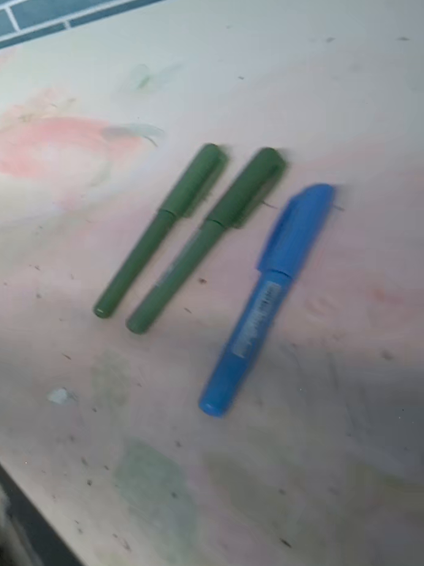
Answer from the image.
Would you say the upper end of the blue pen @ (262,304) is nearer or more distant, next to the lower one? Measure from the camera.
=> More distant
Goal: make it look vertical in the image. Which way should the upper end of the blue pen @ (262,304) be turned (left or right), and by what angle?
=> Turn it 25° left
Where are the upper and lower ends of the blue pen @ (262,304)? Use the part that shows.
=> (318,182) and (211,415)
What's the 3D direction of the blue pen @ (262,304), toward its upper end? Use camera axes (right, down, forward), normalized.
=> (0.34, -0.81, 0.47)
